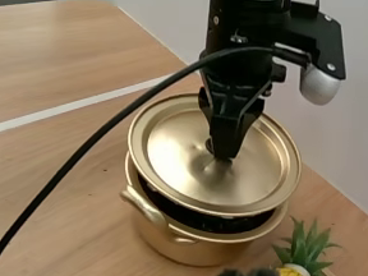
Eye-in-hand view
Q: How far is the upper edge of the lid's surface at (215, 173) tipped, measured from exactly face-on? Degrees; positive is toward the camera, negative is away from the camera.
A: -44
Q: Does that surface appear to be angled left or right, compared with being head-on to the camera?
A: Right
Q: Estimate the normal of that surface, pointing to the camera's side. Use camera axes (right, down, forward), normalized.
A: (0.26, -0.71, -0.66)
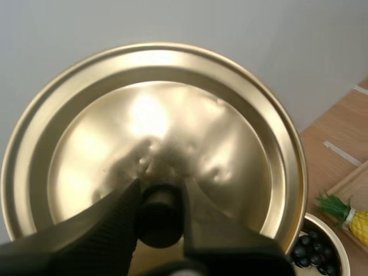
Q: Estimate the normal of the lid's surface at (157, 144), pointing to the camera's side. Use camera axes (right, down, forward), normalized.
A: (0.04, 0.11, -0.99)
